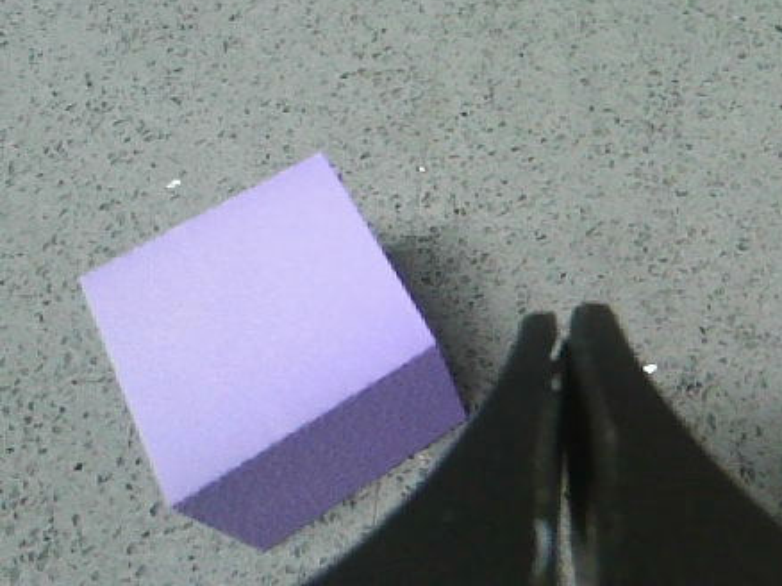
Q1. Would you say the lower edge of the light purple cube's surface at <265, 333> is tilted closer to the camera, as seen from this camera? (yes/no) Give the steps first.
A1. Normal (right, down, forward): (-0.17, -0.38, -0.91)
Result: yes

